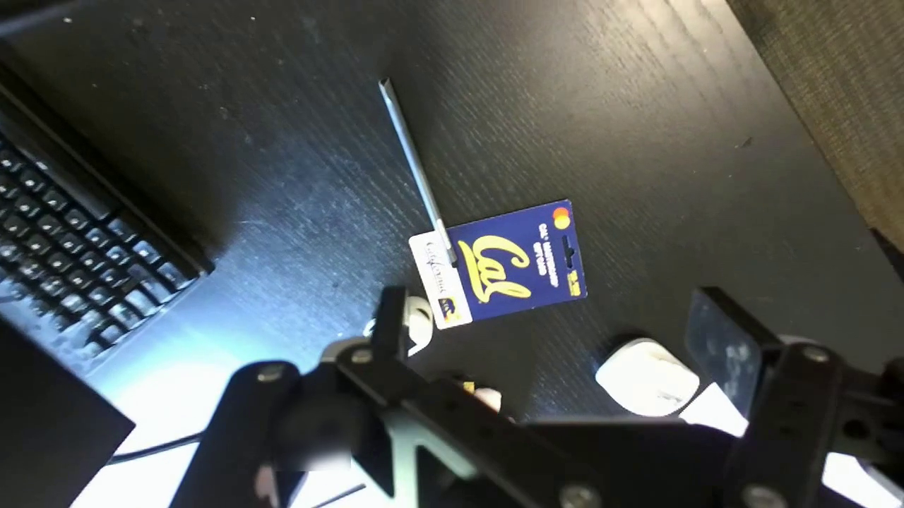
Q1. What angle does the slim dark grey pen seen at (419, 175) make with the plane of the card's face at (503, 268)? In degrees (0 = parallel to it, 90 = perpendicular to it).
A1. 2°

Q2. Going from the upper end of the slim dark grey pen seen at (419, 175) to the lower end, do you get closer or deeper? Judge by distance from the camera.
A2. Deeper

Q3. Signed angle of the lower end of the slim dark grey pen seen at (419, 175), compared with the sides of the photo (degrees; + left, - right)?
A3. -21

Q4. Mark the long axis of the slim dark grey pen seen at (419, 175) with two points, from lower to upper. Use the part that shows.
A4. (454, 265) and (382, 79)

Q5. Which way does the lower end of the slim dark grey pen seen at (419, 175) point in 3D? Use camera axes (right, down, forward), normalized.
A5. x=0.33, y=0.86, z=0.39

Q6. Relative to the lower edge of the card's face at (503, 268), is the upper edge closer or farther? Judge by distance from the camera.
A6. Closer

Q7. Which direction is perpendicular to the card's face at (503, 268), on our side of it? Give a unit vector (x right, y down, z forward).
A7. x=-0.02, y=0.45, z=-0.89

